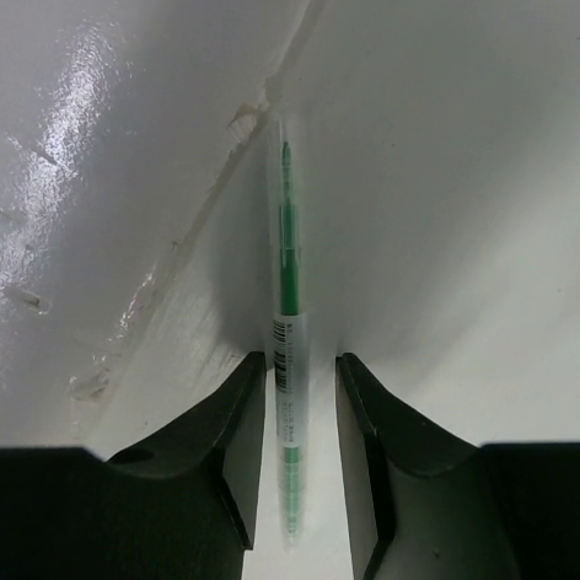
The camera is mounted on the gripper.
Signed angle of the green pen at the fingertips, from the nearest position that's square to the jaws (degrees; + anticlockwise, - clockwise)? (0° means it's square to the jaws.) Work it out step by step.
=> Ends: upper <281, 116>; lower <296, 547>
Axis, lower to upper (right, down, forward): (-0.03, -0.92, -0.39)
Fingers: (0.02, -0.75, 0.66)
Result: 1
